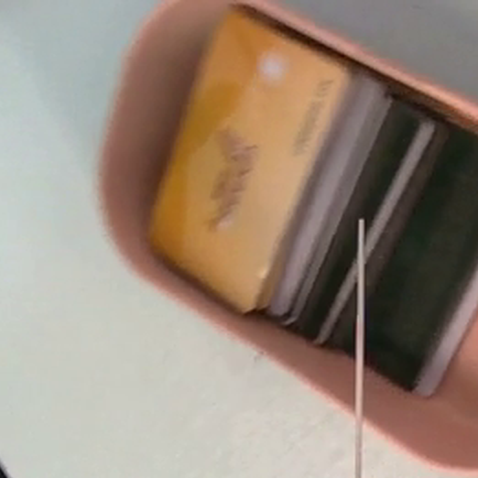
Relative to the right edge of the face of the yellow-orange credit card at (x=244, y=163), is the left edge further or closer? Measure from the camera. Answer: further
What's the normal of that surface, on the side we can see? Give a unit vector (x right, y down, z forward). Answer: [-0.63, -0.03, -0.78]
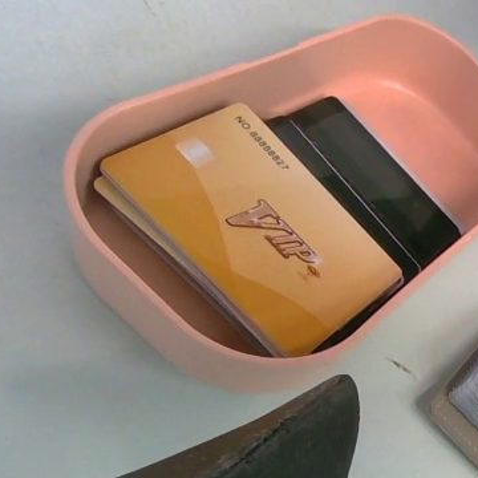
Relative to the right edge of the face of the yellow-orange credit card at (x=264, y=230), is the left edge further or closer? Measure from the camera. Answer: closer
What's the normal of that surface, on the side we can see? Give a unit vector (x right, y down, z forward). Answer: [0.13, -0.47, -0.88]
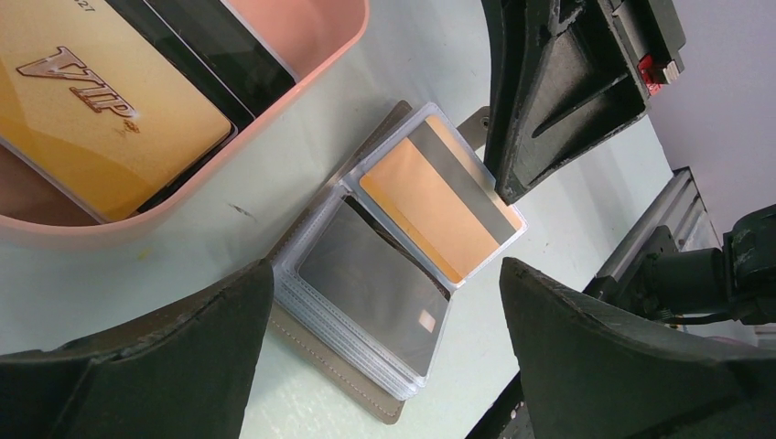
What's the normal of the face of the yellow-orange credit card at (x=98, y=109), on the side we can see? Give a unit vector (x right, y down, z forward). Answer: [0.56, -0.21, -0.80]
